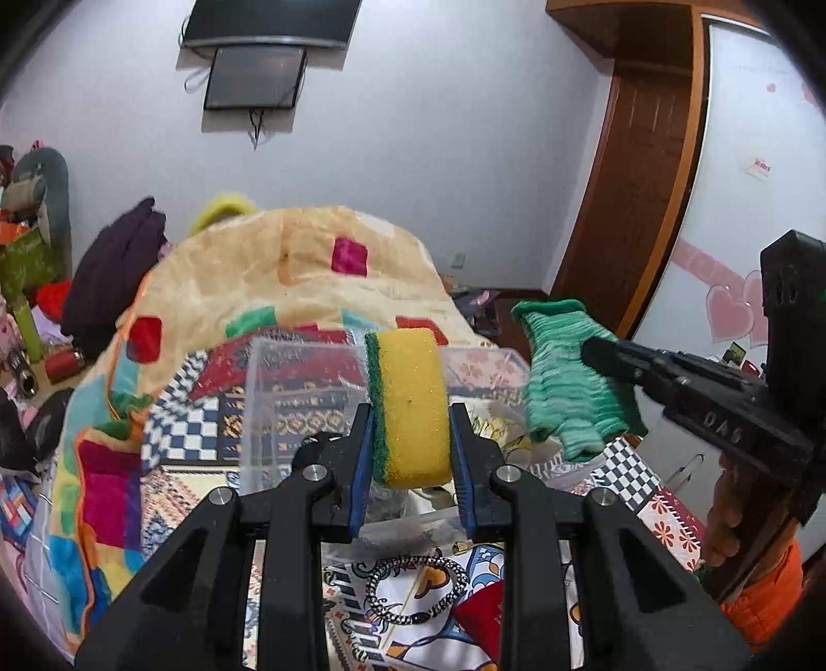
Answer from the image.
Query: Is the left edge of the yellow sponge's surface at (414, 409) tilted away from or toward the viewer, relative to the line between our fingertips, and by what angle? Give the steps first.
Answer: Normal (right, down, forward): [0.04, -0.57, -0.82]
Line between the fingertips: [1.00, 0.01, 0.01]
Result: 1° toward
